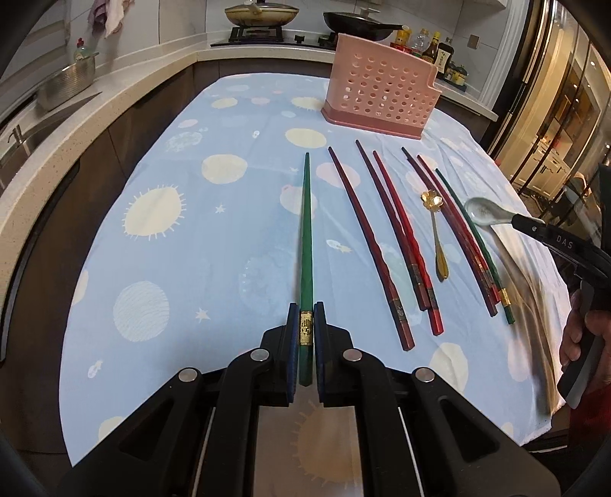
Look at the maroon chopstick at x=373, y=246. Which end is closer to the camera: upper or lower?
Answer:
The lower end.
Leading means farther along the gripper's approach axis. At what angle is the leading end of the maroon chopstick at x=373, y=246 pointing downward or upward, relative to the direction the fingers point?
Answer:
Upward by 41 degrees.
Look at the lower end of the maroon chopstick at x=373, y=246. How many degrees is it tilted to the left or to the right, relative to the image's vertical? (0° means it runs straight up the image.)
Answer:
To the right by 22 degrees.
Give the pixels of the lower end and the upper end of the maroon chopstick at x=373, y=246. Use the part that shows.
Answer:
x=409, y=349 and x=328, y=147
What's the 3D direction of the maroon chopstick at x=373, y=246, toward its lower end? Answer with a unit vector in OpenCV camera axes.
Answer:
x=0.18, y=0.82, z=-0.55
